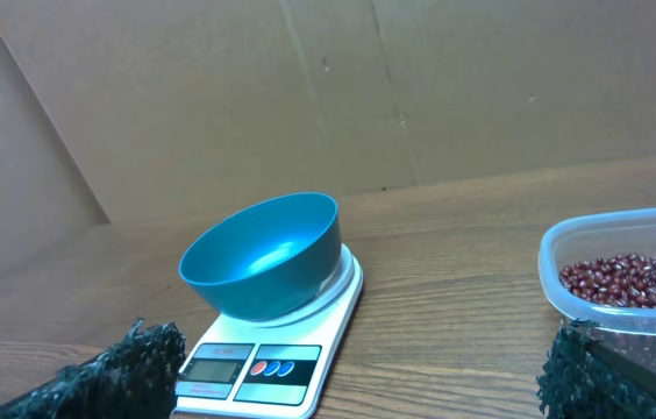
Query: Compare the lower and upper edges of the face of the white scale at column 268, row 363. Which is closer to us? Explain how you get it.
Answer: Normal (right, down, forward): x=-0.34, y=-0.81, z=-0.48
Result: the lower edge
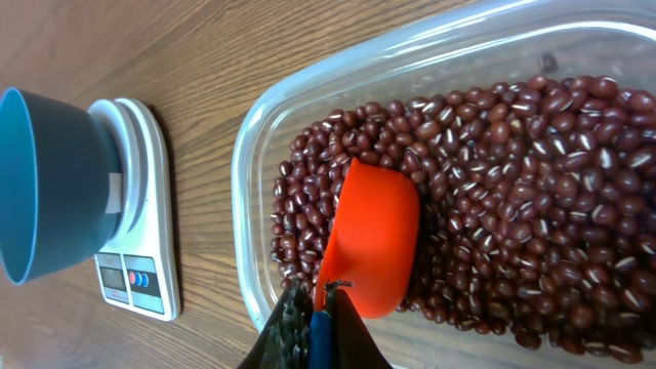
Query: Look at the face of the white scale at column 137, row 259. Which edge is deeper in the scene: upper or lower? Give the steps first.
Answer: Normal (right, down, forward): x=-0.58, y=0.12, z=-0.81
Result: the lower edge
